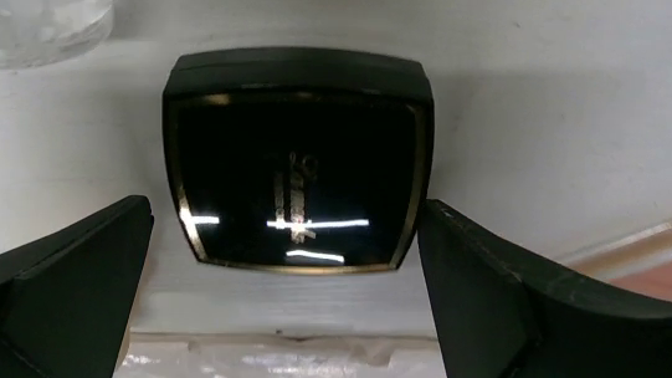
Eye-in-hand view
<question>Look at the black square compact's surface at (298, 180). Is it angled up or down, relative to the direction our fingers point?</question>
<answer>up</answer>
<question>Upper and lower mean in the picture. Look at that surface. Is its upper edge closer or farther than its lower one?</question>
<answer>closer</answer>
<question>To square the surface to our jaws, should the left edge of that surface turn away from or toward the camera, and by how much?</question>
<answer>turn it toward the camera by 3 degrees</answer>
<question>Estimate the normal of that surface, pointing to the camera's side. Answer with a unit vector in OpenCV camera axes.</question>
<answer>x=0.00, y=0.67, z=-0.74</answer>
